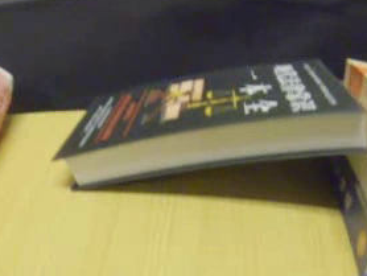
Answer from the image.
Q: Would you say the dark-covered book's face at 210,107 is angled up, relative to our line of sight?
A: Yep
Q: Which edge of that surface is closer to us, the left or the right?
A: Right
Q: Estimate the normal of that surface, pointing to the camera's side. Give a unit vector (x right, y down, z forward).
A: (-0.31, -0.84, -0.44)
